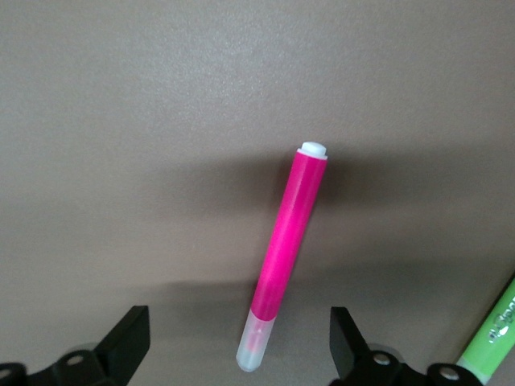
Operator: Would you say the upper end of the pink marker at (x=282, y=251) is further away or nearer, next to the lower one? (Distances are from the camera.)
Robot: nearer
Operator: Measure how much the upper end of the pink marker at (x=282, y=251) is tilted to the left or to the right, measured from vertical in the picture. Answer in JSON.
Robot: {"direction": "right", "degrees": 17}
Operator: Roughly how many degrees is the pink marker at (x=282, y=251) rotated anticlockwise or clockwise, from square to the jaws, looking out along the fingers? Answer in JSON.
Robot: {"direction": "clockwise", "degrees": 16}
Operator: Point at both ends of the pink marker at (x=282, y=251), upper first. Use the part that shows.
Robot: (x=316, y=142) and (x=244, y=370)
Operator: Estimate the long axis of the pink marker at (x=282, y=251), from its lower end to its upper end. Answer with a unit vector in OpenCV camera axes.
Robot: [0.24, -0.92, -0.32]
